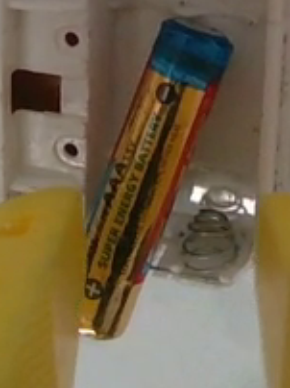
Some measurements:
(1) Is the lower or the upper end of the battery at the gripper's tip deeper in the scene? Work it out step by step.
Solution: Ends: upper (x=194, y=23); lower (x=92, y=335)
Axis, lower to upper (right, down, forward): [0.29, -0.86, -0.41]
Result: the lower end
